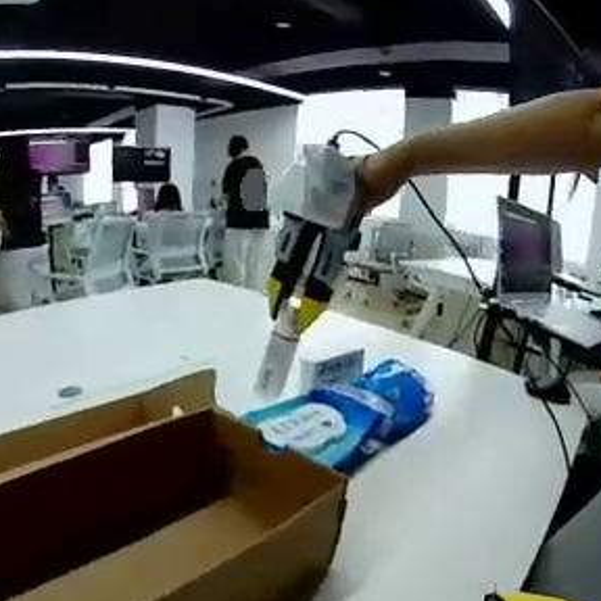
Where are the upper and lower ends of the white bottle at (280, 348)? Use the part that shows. (295, 297) and (266, 398)
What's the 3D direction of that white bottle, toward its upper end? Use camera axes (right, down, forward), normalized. (0.28, -0.94, -0.22)
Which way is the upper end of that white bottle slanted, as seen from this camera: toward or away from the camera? toward
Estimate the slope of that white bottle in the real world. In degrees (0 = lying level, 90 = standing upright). 79°
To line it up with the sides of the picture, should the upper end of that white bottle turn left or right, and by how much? turn it left by 16°
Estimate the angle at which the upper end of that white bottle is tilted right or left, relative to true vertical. right by 11°
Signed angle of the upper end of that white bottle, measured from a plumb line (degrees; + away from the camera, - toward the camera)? 0
